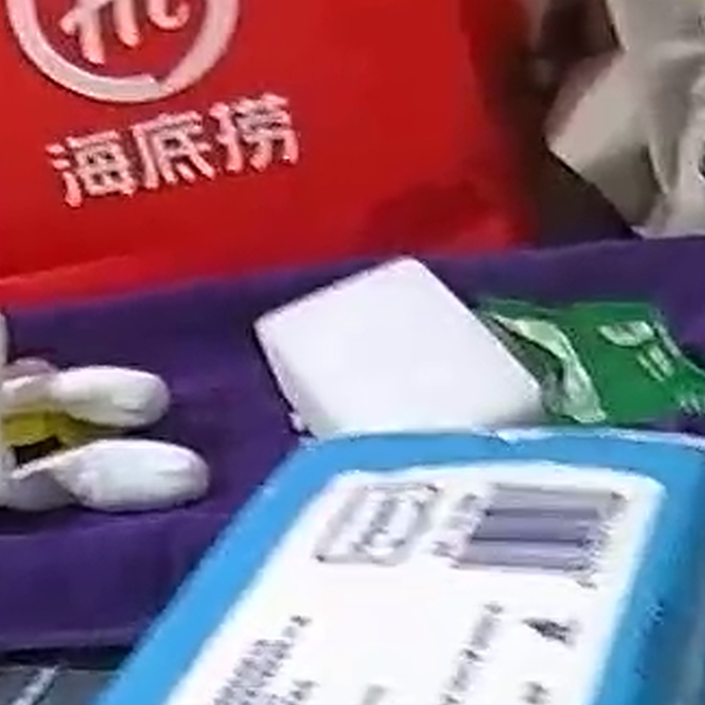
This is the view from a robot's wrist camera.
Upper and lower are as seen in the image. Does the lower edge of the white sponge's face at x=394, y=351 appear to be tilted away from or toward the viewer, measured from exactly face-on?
Toward the viewer.
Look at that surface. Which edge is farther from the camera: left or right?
The left edge.
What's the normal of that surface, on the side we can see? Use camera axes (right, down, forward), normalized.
x=-0.33, y=-0.76, z=-0.57
